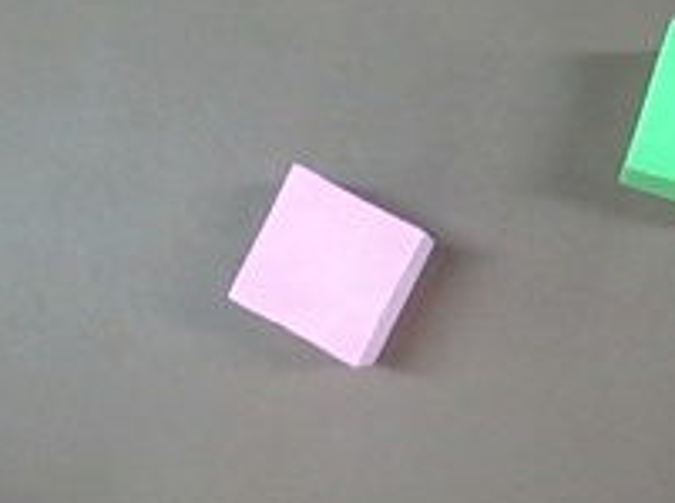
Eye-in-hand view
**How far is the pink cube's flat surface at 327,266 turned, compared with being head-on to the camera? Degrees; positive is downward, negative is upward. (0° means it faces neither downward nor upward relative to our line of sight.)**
-3

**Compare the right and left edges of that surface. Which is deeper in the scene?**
the left edge

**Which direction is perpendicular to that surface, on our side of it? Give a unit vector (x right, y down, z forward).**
(-0.15, -0.07, -0.99)

